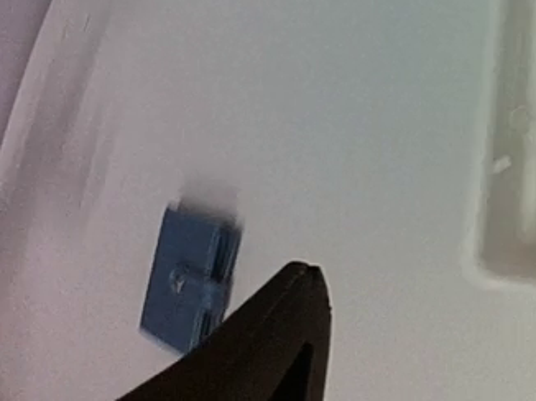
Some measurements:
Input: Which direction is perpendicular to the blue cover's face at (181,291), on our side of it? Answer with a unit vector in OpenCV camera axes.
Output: [-0.64, -0.22, -0.74]
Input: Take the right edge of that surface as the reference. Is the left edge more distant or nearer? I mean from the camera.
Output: more distant
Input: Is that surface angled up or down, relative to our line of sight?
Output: up
